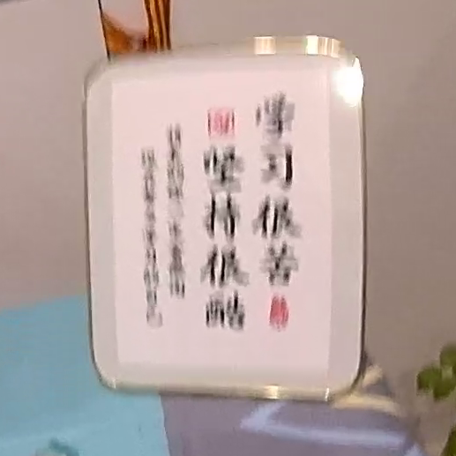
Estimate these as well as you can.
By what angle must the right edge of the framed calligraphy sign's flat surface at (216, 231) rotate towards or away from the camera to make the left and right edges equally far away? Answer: Turn it away from the camera by 10 degrees.
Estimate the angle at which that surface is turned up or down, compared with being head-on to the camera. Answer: Up by 1 degree.
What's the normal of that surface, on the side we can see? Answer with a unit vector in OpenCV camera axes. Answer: (-0.15, -0.03, -0.99)
